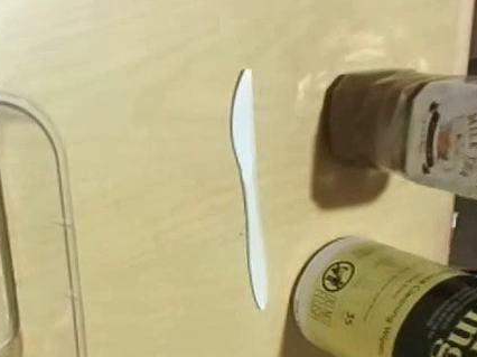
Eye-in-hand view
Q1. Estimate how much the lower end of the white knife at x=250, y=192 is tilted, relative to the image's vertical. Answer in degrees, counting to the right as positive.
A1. 6

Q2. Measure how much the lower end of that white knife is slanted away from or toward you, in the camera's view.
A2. 18 deg away from me.

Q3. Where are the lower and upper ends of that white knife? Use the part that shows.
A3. x=262, y=309 and x=237, y=71

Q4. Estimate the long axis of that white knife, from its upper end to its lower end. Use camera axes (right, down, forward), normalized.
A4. [0.13, 0.95, 0.29]

